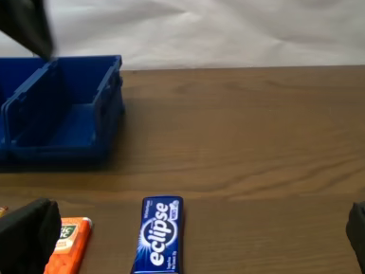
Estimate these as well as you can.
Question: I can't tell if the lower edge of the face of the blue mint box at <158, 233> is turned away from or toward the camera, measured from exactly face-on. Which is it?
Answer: Toward the camera.

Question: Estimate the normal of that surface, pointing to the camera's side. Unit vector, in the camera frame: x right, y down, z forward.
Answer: (-0.03, -0.80, -0.60)

